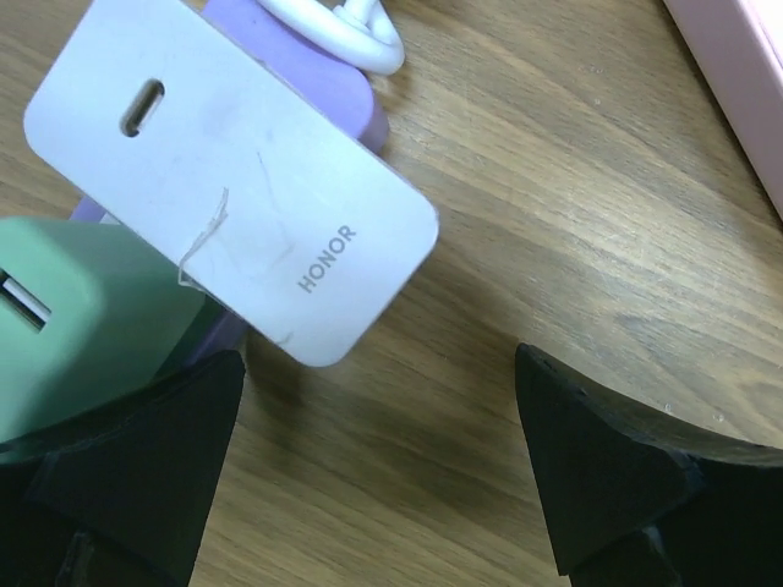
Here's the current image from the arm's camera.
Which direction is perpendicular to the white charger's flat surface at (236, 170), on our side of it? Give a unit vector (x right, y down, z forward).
[-0.01, 0.15, -0.99]
